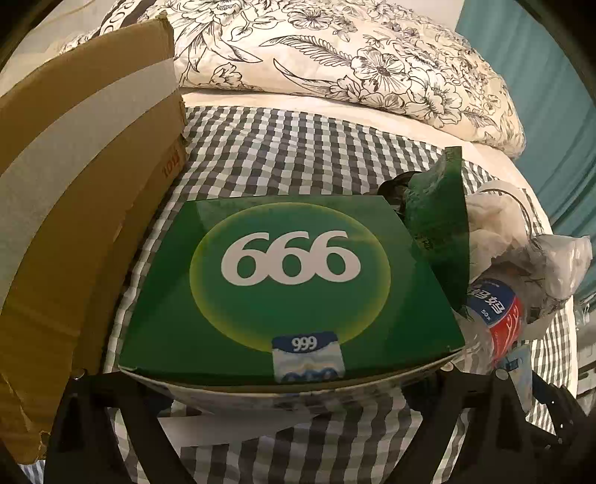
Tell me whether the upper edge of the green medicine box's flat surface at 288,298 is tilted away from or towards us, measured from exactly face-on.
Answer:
Away from us.
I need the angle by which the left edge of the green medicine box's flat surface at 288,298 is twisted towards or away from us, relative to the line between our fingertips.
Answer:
Away from us by 1°.
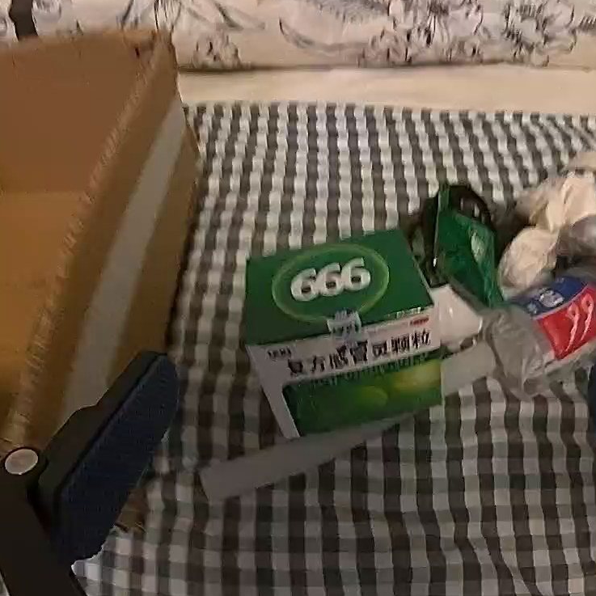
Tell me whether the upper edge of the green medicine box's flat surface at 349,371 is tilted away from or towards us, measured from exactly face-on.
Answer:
Towards us.
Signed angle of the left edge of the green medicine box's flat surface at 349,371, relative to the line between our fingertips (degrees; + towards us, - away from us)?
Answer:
10
